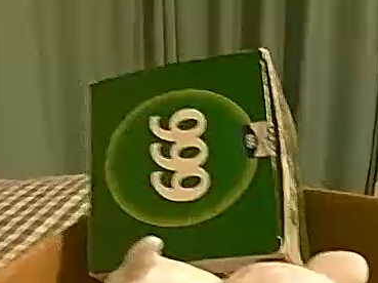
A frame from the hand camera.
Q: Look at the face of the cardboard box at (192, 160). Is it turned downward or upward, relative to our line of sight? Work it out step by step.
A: Normal (right, down, forward): (-0.29, -0.43, -0.86)
Result: Up.
